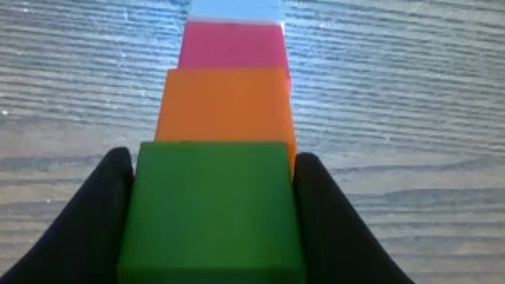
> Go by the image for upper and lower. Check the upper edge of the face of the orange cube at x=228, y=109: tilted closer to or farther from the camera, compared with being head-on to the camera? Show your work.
Normal (right, down, forward): [0.00, -0.76, -0.65]
Result: Farther from the camera.
